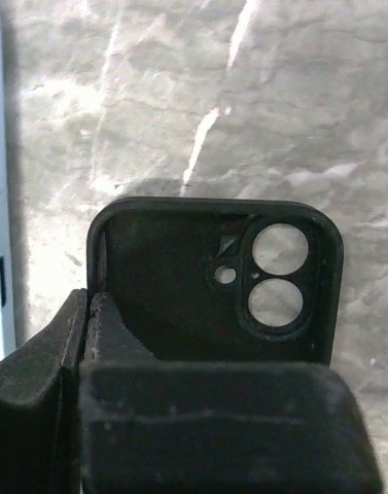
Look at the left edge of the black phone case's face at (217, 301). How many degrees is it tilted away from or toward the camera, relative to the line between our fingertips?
11 degrees away from the camera
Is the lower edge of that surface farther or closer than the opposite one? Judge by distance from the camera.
farther
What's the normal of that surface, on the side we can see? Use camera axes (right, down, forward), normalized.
(-0.03, 0.21, -0.98)
